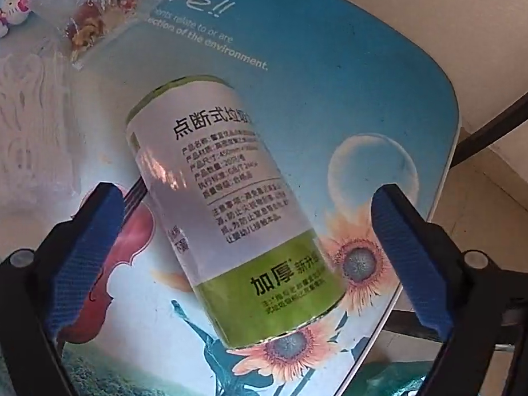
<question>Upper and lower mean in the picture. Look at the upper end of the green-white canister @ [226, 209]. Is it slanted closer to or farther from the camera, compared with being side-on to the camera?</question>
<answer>farther from the camera</answer>
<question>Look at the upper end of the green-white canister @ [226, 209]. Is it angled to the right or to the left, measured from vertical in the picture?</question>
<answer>to the left</answer>
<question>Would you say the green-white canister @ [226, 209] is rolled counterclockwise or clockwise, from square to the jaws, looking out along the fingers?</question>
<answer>counterclockwise</answer>
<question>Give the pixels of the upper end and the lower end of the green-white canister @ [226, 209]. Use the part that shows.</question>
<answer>[174, 80] and [284, 334]</answer>
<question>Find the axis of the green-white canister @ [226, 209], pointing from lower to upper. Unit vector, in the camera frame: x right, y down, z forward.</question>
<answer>[-0.42, -0.90, 0.14]</answer>
